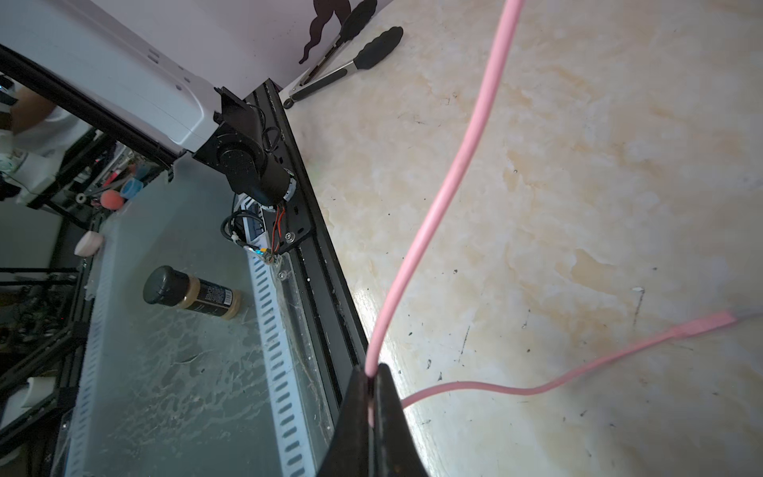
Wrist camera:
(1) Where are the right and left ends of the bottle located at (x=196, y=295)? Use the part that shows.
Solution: (x=239, y=308) and (x=146, y=281)
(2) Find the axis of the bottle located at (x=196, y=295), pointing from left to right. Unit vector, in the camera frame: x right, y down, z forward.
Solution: x=0.37, y=0.41, z=0.84
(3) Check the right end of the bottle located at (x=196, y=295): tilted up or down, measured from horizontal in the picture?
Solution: down
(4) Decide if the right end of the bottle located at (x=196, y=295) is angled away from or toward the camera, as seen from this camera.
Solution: away
